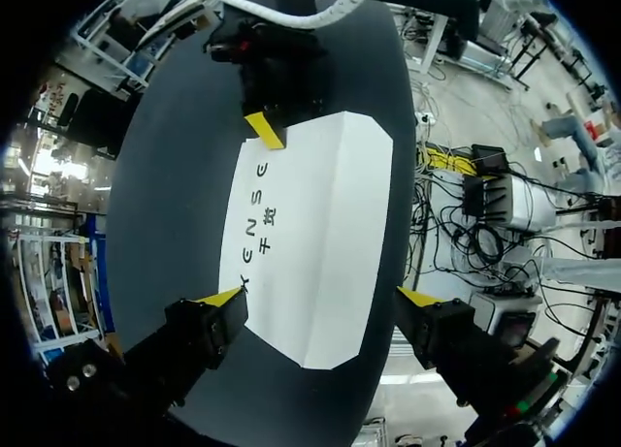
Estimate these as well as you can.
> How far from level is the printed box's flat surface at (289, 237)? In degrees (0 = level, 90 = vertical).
27°
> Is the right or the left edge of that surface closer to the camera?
right
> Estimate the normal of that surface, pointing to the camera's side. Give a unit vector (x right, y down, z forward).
[-0.62, -0.14, -0.78]
